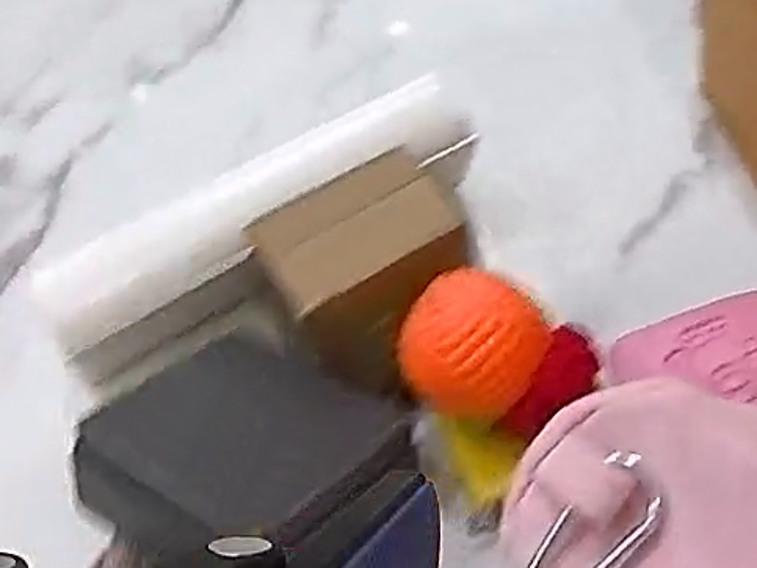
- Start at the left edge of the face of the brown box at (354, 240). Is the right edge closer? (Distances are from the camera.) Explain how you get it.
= Normal (right, down, forward): x=-0.22, y=-0.63, z=-0.74
Result: yes
